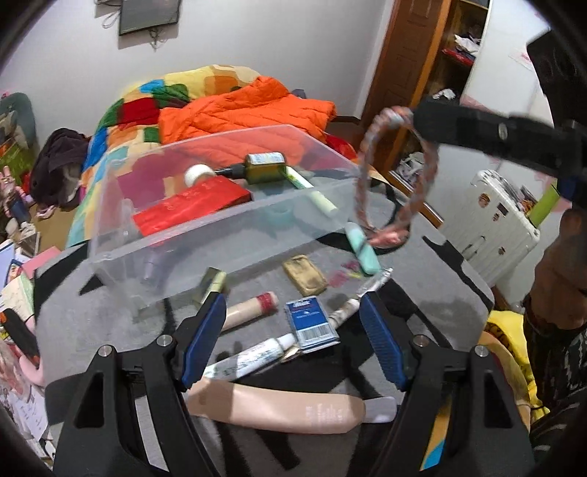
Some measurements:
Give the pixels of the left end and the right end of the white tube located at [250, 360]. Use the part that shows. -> [205, 379] and [294, 337]
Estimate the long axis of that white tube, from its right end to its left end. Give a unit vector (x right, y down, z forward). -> [-0.85, 0.34, -0.41]
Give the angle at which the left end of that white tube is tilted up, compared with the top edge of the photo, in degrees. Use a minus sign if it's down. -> -25
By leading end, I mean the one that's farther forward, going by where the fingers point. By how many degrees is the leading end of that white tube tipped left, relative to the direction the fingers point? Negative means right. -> -61
